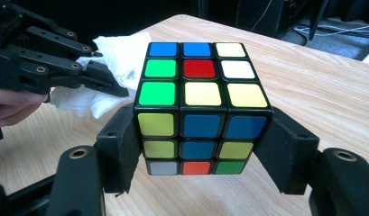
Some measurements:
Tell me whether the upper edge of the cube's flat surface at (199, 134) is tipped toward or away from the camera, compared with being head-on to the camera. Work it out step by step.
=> Normal (right, down, forward): x=0.04, y=0.68, z=-0.74
Result: toward the camera
